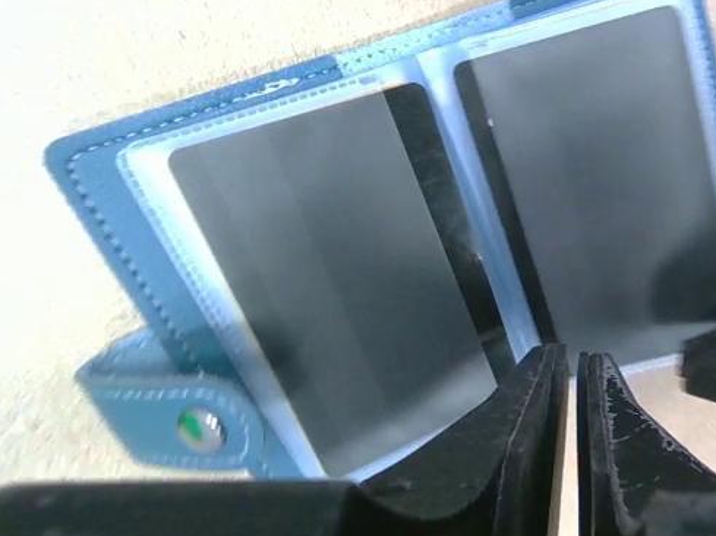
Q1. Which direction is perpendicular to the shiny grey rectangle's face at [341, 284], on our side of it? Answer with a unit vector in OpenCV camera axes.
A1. (0.10, 0.21, -0.97)

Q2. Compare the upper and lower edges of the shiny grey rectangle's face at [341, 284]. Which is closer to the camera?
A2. The upper edge.

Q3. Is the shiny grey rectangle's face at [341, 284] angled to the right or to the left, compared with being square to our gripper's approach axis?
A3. To the right.

